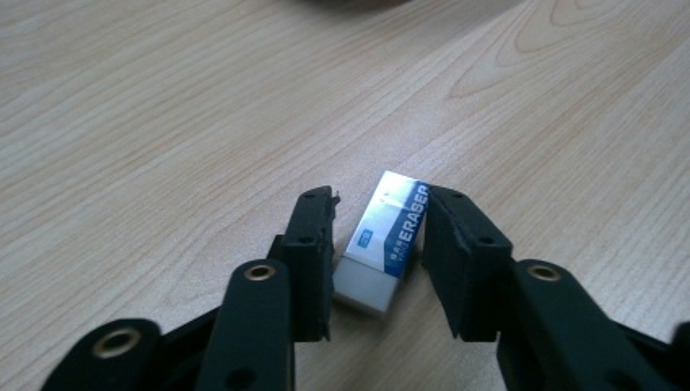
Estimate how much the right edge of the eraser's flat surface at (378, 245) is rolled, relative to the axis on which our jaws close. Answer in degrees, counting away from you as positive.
-1

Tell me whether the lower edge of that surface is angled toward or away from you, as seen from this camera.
toward

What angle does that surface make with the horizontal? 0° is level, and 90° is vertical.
1°

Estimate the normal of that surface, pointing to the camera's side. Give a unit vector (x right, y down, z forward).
(-0.01, -0.51, -0.86)

